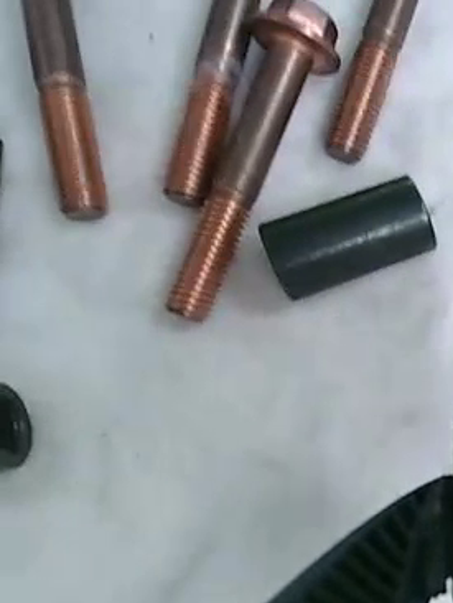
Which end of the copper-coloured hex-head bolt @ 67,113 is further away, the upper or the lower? the upper end
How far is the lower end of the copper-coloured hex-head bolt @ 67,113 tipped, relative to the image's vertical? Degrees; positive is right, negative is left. 10
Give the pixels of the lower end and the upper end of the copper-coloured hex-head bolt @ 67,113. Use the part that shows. 86,218 and 48,0
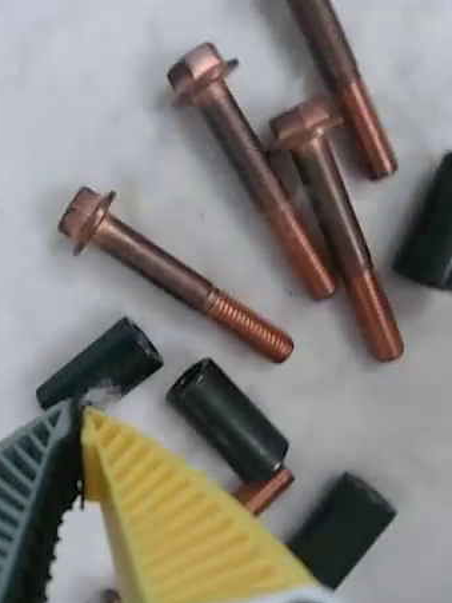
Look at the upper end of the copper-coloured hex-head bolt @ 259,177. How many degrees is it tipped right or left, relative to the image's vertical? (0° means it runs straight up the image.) 30° left
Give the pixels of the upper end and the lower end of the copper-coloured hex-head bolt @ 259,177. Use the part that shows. 186,53 and 329,296
